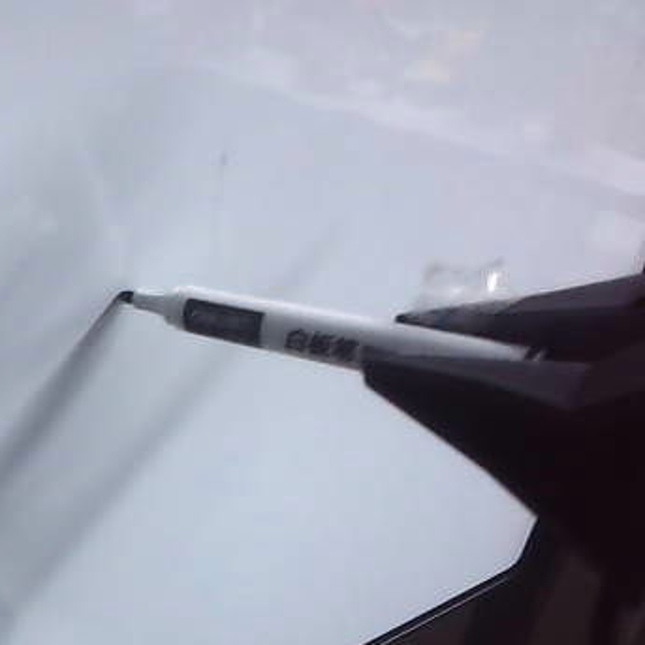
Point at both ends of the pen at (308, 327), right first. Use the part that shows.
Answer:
(526, 358) and (116, 300)
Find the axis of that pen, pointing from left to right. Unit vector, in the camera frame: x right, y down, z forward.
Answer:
(0.91, 0.15, -0.39)
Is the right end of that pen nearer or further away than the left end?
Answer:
Nearer.
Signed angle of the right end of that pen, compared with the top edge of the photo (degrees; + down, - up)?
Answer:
8
